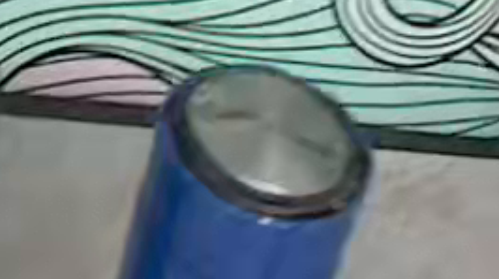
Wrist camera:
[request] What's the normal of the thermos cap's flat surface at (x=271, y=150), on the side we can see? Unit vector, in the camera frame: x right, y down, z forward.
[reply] x=0.31, y=-0.64, z=-0.70
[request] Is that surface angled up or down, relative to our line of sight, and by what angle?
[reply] up by 42°
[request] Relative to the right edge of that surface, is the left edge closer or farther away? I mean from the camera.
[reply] closer
